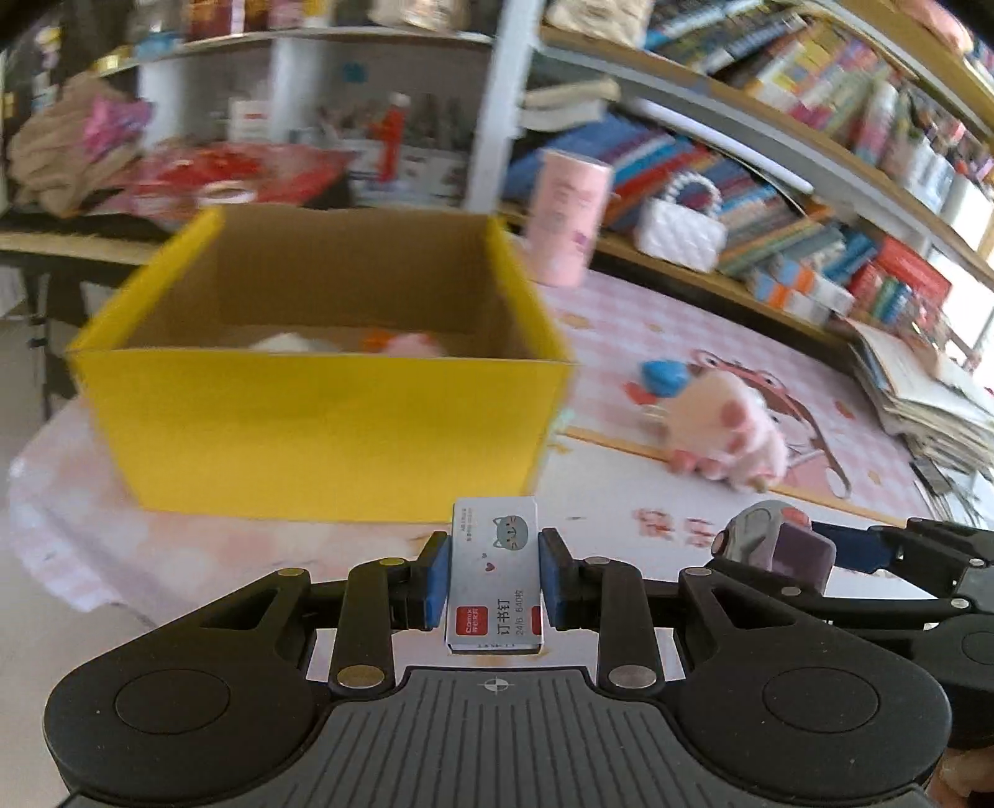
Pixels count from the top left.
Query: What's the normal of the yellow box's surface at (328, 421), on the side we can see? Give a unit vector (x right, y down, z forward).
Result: [0.16, 0.66, -0.73]
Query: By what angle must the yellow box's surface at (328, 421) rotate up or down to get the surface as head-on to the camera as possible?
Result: Turn it up by 44 degrees
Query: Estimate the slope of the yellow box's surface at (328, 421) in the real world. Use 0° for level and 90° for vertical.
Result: 89 degrees
